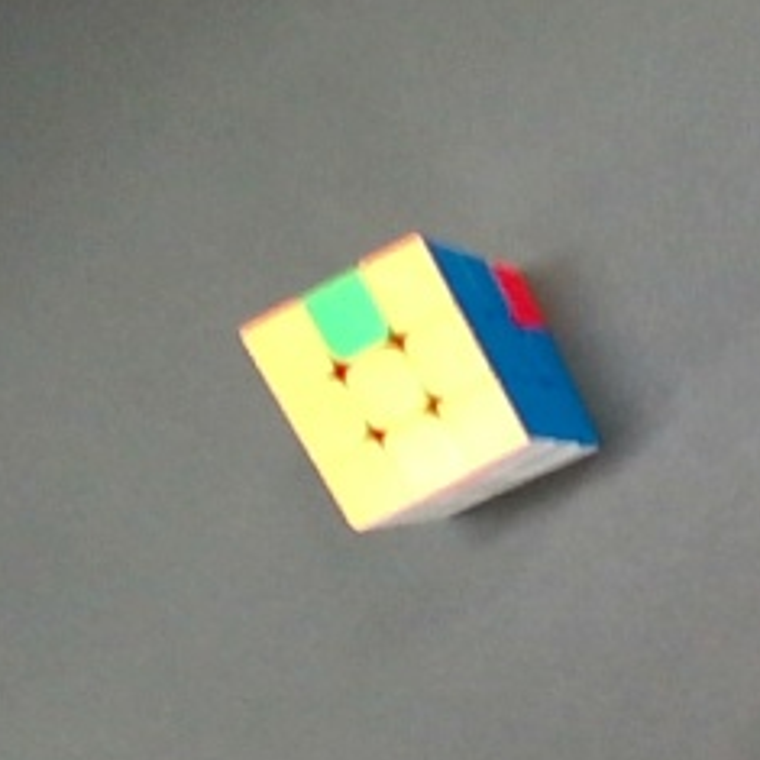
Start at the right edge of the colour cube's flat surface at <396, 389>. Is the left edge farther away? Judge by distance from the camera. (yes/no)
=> Yes
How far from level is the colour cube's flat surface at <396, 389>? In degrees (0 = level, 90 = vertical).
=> 2°
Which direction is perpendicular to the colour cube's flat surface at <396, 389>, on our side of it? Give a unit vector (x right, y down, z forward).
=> [-0.44, -0.05, -0.90]
